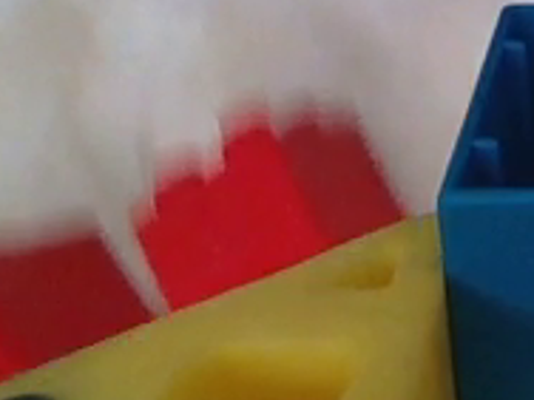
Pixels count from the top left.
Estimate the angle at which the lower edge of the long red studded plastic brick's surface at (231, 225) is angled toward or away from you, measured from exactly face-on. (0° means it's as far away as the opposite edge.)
6 degrees away from me
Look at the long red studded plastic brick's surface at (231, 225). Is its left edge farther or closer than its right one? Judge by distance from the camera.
farther
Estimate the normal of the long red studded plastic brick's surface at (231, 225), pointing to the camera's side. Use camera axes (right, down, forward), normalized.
(-0.54, 0.07, -0.84)
